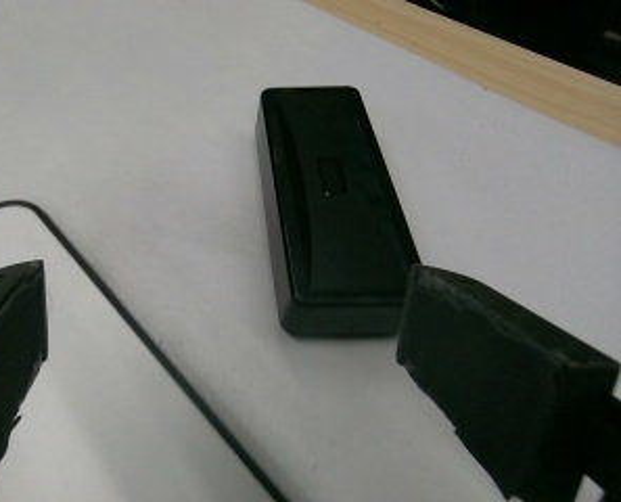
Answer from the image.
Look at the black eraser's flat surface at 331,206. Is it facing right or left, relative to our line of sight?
Right.
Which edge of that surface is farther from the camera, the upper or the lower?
Upper.
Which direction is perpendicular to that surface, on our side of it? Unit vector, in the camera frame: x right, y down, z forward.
[0.18, -0.58, -0.80]
